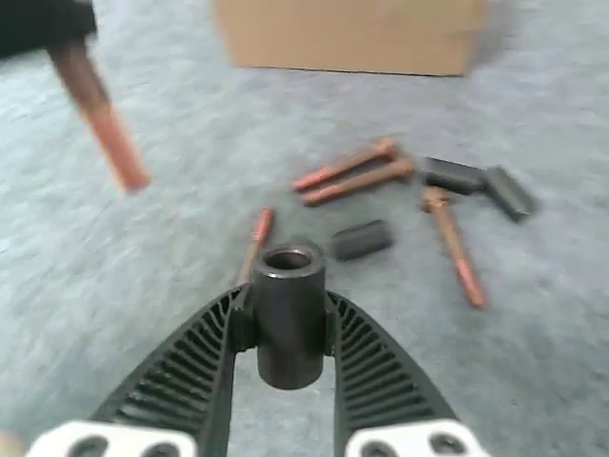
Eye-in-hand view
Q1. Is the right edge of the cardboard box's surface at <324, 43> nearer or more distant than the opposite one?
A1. nearer

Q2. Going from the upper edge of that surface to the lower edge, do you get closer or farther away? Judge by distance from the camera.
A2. farther away

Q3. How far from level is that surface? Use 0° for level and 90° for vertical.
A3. 87°

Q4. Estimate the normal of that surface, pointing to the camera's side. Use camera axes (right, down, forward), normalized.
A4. [-0.23, 0.90, -0.36]

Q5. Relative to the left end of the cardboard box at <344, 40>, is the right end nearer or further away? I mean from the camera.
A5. nearer

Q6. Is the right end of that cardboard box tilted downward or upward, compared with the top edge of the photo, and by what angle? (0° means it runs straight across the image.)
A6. down by 1°

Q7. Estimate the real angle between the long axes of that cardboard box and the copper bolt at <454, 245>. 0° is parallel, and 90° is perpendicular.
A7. 63°

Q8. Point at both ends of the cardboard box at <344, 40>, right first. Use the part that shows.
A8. <479, 43> and <214, 37>

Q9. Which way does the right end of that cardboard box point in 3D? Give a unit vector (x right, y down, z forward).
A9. [0.96, 0.13, -0.26]

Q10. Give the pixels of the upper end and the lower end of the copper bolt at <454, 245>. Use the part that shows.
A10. <429, 186> and <481, 308>

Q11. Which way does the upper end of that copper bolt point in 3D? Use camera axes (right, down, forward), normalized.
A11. [-0.24, -0.88, 0.41]

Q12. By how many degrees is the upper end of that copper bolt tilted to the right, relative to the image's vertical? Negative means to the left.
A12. -23

